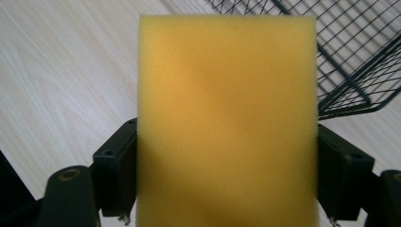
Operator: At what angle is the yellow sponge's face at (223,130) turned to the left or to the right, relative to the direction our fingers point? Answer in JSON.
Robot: {"direction": "none", "degrees": 0}
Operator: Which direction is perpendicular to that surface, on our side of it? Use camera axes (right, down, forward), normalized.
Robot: x=0.00, y=0.01, z=-1.00
